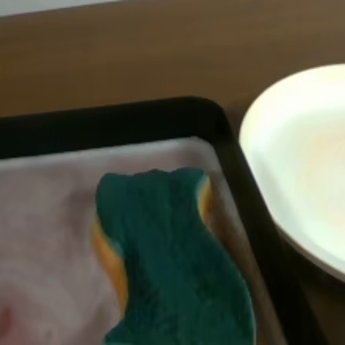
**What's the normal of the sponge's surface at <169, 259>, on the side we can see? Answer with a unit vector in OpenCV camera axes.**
[-0.04, -0.71, -0.70]

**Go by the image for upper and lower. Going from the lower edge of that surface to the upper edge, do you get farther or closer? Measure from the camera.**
Farther.

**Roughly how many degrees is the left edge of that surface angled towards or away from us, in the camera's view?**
3° away.

